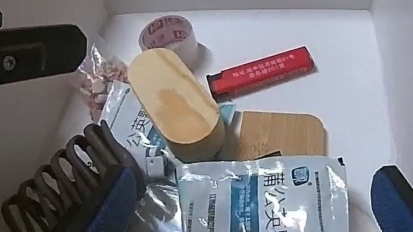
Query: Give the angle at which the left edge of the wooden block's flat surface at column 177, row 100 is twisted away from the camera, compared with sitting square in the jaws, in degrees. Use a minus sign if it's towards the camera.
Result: 5
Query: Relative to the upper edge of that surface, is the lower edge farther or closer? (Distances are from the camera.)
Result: Closer
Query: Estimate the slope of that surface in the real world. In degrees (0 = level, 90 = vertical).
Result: 3 degrees
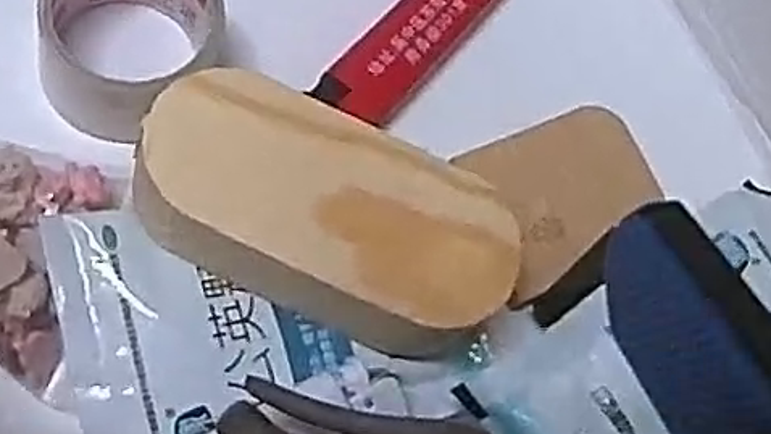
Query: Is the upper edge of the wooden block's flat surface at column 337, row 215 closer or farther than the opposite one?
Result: Farther
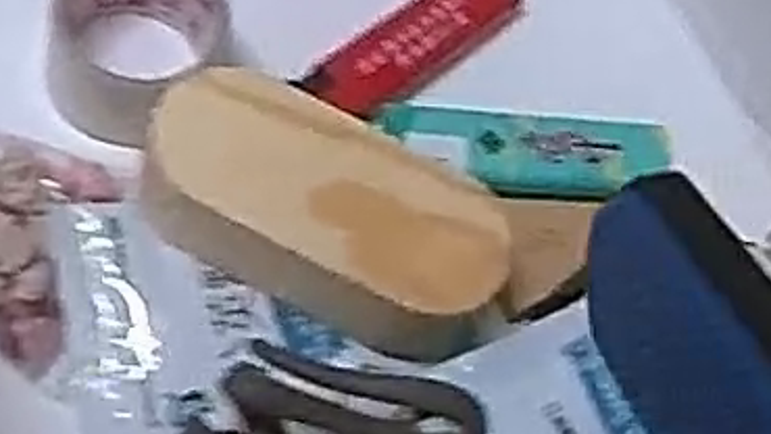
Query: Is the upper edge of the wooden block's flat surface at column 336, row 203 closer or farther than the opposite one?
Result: Farther
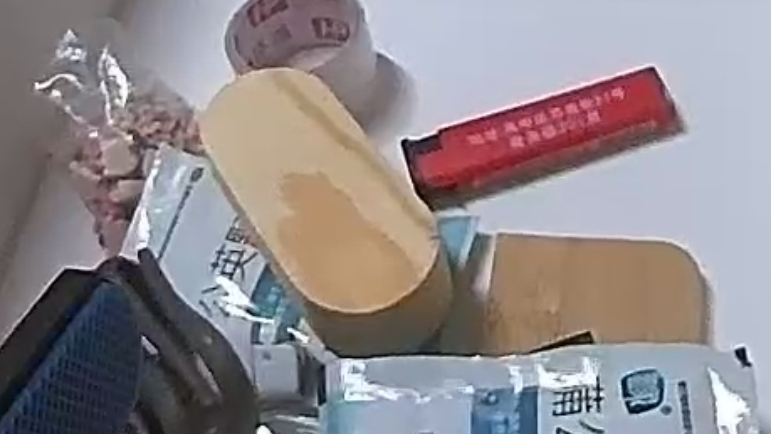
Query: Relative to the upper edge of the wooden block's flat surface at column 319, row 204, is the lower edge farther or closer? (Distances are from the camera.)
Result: Closer
